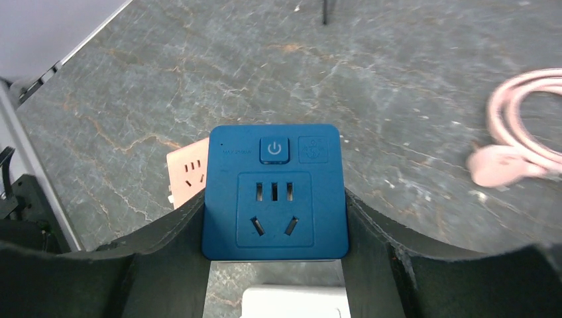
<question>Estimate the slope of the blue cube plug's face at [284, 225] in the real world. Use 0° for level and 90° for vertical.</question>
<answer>14 degrees</answer>
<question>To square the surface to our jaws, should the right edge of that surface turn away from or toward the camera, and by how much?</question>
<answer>0 degrees</answer>
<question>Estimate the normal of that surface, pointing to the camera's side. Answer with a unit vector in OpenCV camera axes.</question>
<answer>(0.00, -0.33, -0.94)</answer>
